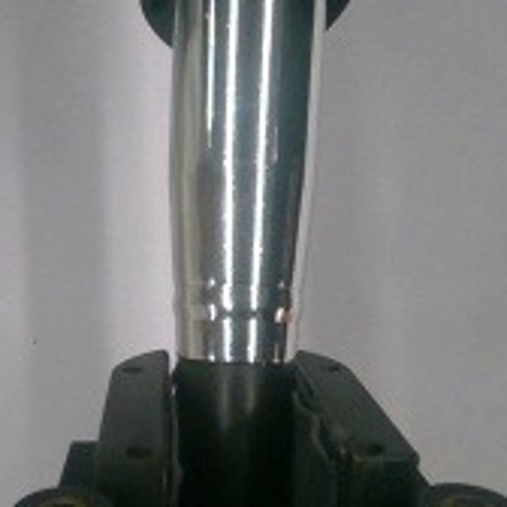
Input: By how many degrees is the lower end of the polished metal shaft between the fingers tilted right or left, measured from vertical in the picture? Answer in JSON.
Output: {"direction": "left", "degrees": 3}
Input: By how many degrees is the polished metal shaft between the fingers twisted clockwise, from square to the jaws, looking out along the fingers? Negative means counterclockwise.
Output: 2
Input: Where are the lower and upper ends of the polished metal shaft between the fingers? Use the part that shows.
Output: (x=233, y=362) and (x=254, y=1)
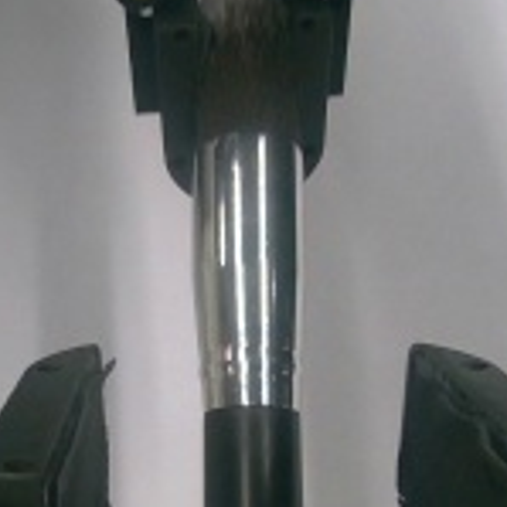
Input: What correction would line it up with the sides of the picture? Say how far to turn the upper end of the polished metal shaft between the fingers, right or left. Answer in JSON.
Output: {"turn": "right", "degrees": 1}
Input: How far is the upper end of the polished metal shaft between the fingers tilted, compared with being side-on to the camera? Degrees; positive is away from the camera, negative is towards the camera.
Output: 21
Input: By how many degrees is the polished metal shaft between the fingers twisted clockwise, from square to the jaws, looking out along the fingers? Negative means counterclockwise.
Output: -1
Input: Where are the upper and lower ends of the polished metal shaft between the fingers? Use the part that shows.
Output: (x=243, y=134) and (x=250, y=406)
